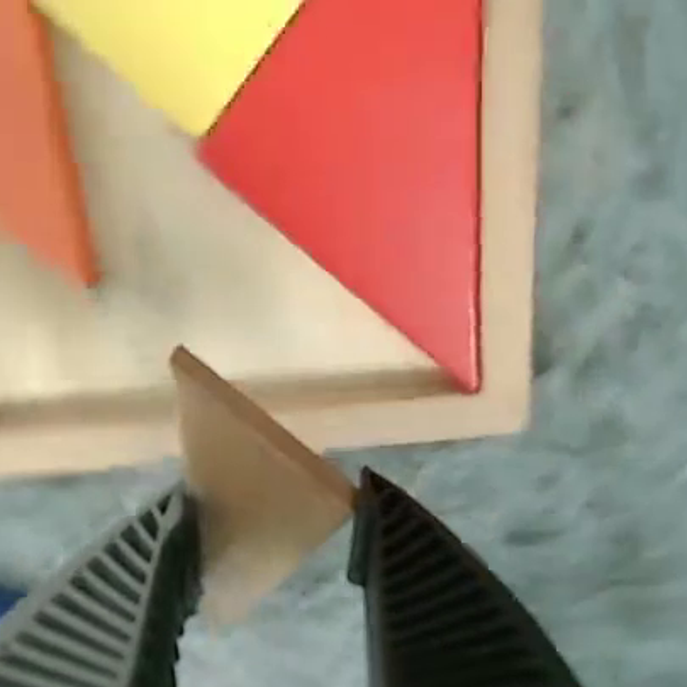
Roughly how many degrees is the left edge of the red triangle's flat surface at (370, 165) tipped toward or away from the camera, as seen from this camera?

Toward by 3 deg

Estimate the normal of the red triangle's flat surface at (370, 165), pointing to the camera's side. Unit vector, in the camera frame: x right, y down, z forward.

(0.02, 0.32, -0.95)

